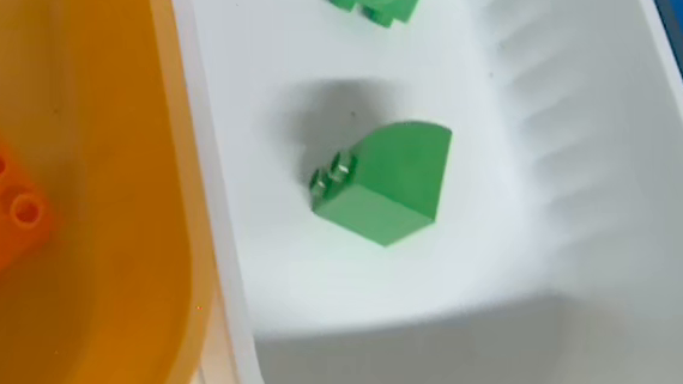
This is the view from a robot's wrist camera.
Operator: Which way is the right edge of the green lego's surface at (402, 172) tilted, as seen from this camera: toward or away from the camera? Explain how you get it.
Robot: Normal (right, down, forward): [0.41, -0.27, -0.87]
Result: Away from the camera
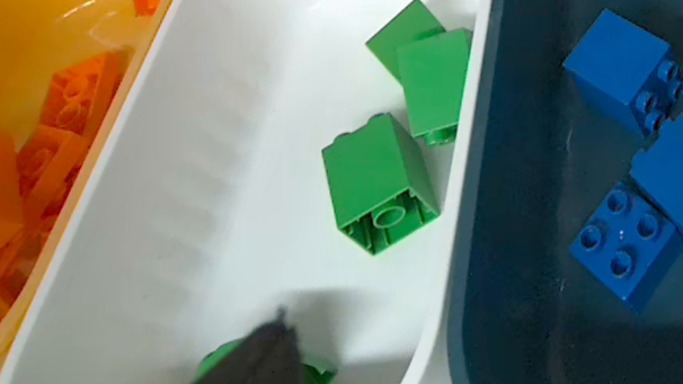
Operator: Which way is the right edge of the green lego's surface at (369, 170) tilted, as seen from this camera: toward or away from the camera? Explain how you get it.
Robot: Normal (right, down, forward): [-0.50, -0.39, -0.77]
Result: Toward the camera
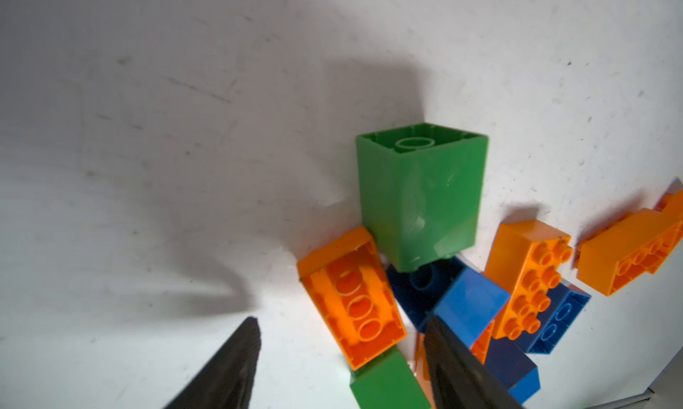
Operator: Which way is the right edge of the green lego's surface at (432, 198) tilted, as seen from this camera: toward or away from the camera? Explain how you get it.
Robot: Normal (right, down, forward): [0.29, 0.41, -0.86]
Result: Away from the camera
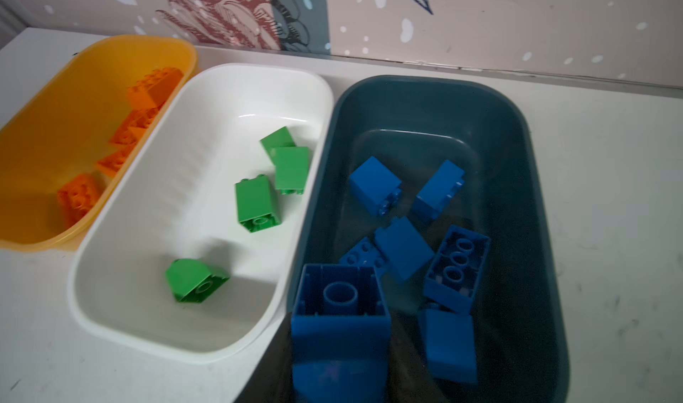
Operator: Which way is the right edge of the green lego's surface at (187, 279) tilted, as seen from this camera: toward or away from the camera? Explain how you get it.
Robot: Normal (right, down, forward): [-0.10, -0.38, -0.92]
Result: Toward the camera
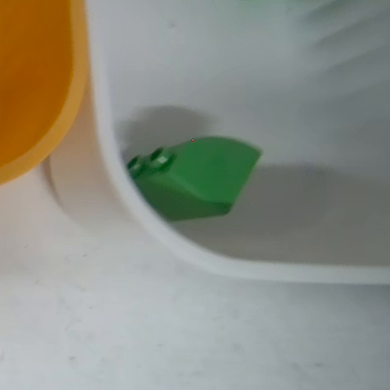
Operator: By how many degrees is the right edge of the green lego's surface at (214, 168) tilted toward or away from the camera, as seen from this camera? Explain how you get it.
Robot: Normal (right, down, forward): [0.59, -0.11, -0.80]
Result: 38° away from the camera
